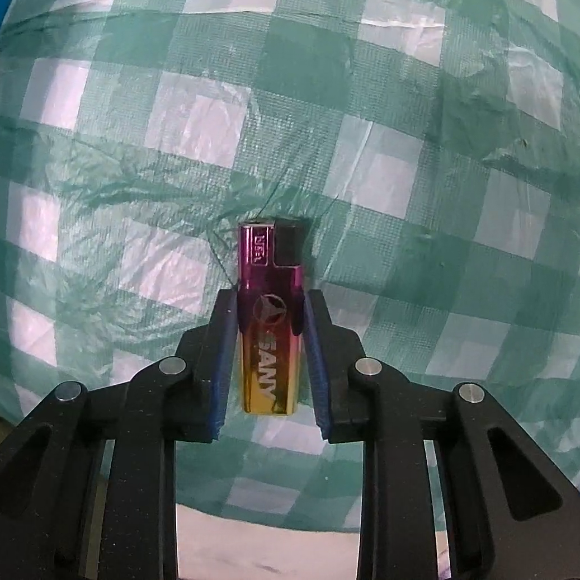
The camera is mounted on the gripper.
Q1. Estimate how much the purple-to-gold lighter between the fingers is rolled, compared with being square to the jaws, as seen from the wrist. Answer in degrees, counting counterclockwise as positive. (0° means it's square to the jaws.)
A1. 2

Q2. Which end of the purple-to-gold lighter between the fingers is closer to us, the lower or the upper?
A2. upper

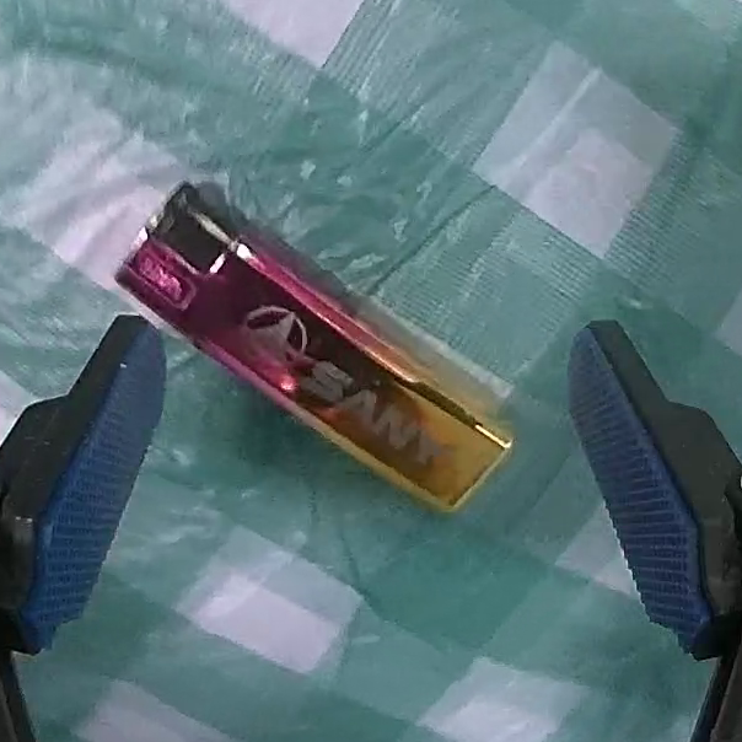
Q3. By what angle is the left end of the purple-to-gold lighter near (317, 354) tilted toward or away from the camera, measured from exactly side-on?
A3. 10 degrees toward

